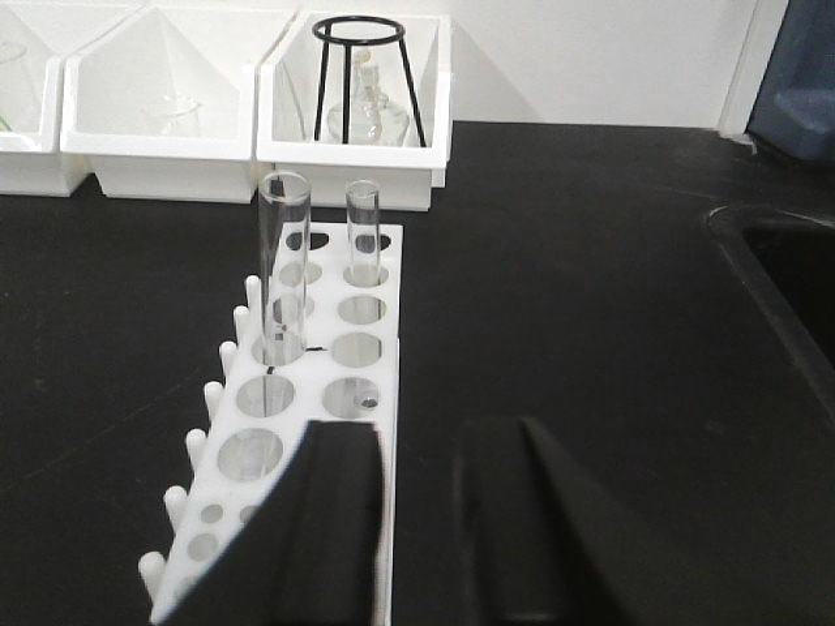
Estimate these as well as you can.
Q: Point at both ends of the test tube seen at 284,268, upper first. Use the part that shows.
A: 284,171 and 283,364
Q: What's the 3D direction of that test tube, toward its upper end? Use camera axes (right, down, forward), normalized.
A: [0.15, -0.67, -0.72]
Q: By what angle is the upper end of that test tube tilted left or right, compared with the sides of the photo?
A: 0 degrees
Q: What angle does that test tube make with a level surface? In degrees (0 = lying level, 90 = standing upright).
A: 79 degrees
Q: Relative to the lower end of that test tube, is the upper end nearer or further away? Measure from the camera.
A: nearer
